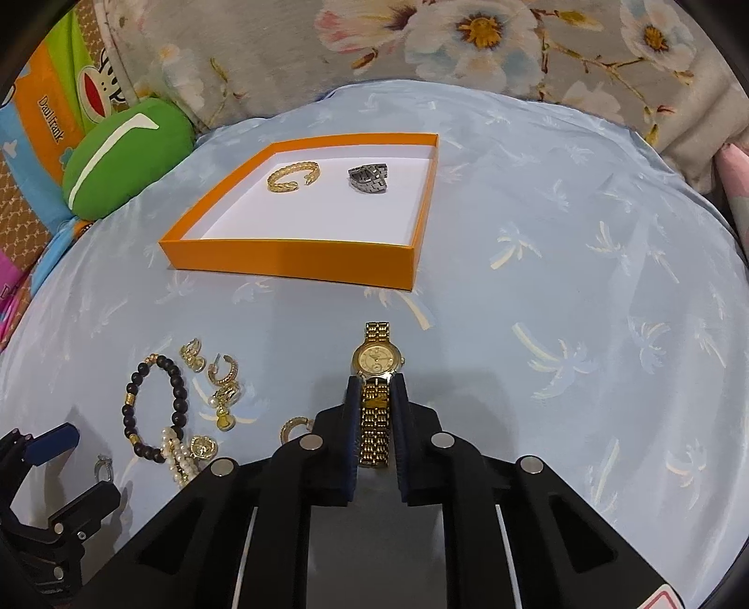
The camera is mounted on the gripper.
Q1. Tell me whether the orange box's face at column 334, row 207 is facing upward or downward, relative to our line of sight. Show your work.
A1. Normal (right, down, forward): x=-0.10, y=-0.63, z=-0.77
Result: upward

